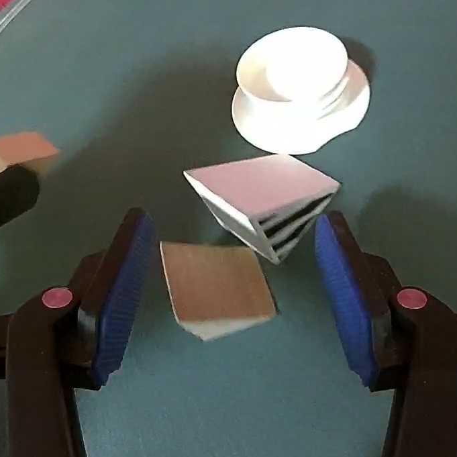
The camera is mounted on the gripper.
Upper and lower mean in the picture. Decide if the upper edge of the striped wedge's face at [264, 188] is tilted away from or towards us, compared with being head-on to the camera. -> Away
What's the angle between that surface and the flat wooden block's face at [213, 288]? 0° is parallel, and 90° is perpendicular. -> 23 degrees
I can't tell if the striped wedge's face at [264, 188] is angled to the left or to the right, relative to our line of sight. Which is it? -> Right
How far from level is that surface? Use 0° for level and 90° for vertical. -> 36 degrees
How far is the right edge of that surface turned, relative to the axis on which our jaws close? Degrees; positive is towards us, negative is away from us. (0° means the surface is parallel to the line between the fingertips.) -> -7
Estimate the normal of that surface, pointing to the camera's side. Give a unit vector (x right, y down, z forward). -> x=0.13, y=-0.80, z=-0.58
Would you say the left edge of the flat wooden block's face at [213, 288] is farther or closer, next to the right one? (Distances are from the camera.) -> Closer
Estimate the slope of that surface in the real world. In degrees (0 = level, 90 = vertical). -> 40 degrees
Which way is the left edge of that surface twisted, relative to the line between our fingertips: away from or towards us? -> Towards
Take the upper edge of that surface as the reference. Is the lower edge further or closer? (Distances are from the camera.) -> Closer
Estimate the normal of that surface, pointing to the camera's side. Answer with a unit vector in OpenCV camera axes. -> x=0.39, y=-0.54, z=-0.75
